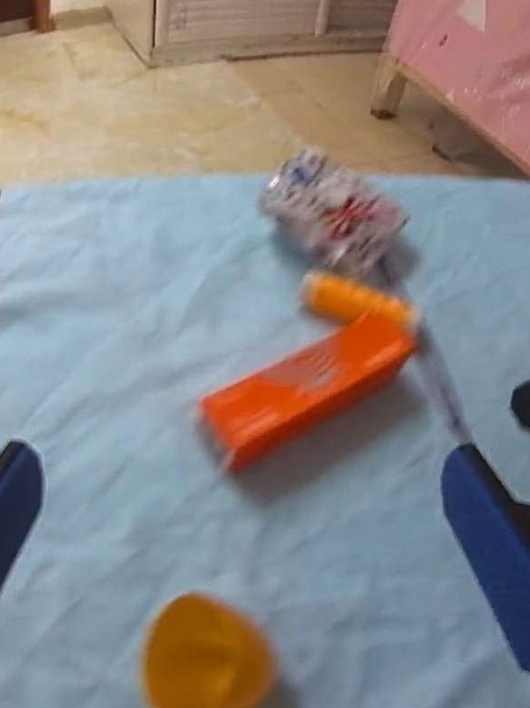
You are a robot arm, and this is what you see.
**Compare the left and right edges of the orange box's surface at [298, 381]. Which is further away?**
The right edge.

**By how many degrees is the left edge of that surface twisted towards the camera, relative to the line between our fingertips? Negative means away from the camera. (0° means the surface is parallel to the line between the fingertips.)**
6

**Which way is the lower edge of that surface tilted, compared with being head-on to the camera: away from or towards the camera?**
Towards the camera.

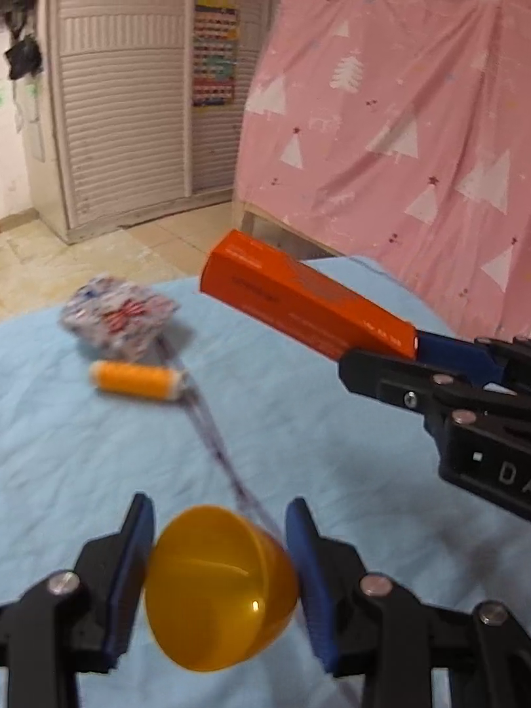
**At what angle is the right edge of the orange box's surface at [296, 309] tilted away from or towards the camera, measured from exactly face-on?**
16° towards the camera.

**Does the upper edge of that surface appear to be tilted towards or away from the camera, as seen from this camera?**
Towards the camera.

